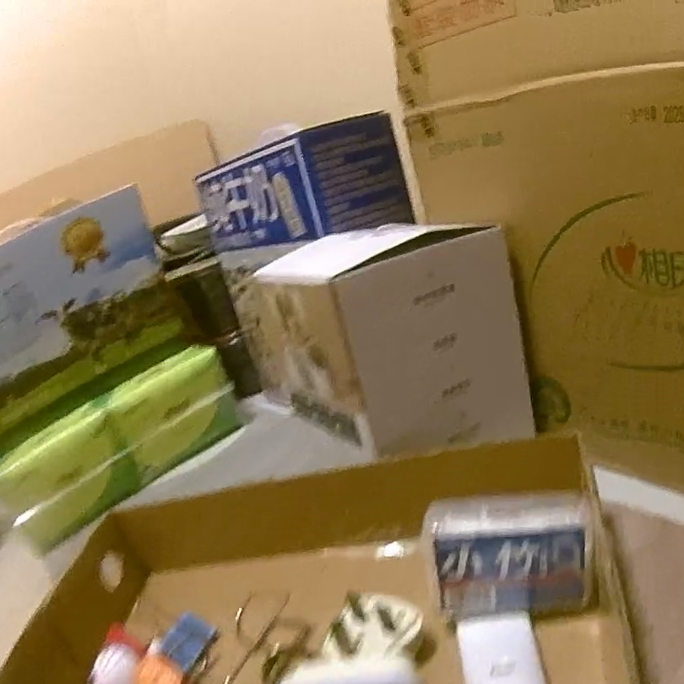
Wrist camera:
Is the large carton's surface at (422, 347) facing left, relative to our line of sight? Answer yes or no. No
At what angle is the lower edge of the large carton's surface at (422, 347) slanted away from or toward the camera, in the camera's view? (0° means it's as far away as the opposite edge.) 9° away from the camera
